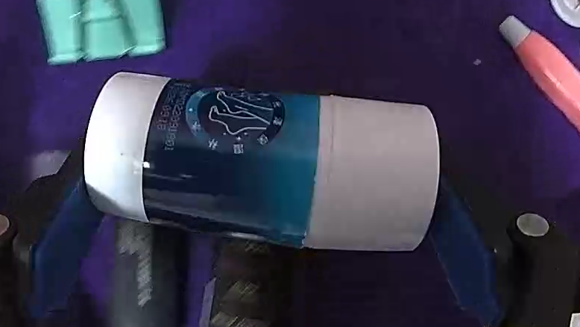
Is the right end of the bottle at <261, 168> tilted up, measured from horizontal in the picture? no
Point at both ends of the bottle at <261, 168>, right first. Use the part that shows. <437, 186> and <86, 134>
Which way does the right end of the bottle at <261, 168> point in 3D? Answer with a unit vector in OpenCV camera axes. (0.99, 0.14, 0.05)
